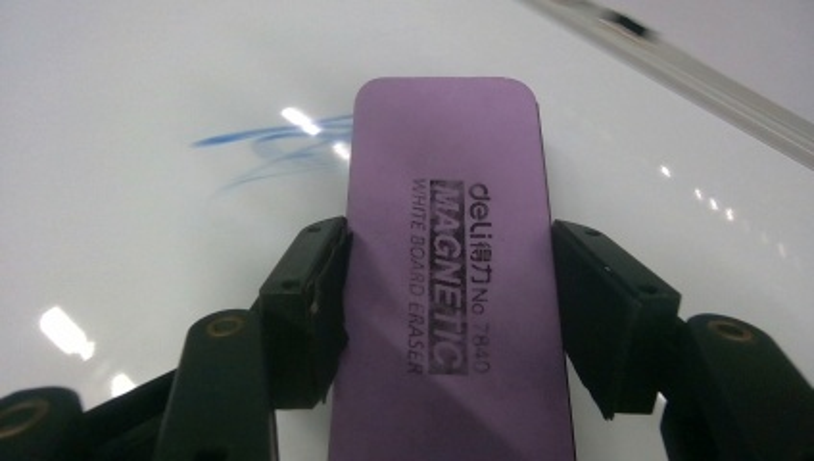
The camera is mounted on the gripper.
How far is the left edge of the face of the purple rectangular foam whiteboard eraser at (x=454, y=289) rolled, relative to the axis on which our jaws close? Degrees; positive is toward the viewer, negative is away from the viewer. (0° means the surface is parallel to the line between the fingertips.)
-2
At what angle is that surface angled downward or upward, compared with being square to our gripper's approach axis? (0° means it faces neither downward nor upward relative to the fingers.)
35 degrees up
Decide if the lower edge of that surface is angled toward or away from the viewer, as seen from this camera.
toward
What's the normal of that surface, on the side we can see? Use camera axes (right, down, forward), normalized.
[-0.03, -0.30, -0.95]
